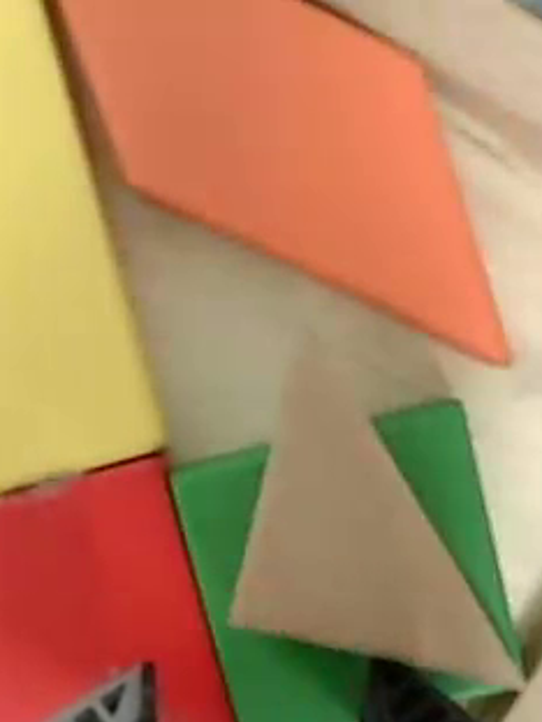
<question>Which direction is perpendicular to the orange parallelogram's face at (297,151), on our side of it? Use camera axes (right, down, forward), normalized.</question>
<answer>x=-0.01, y=0.03, z=-1.00</answer>
